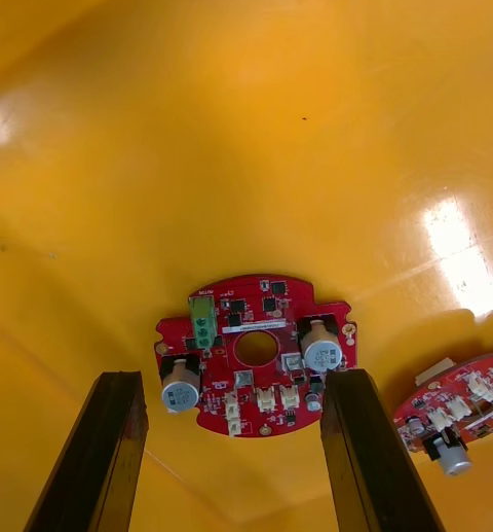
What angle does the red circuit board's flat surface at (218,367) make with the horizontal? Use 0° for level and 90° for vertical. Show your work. Normal (right, down, forward): [0.02, 0.49, -0.87]
Up: [0.06, 0.61, -0.79]
Result: 8°
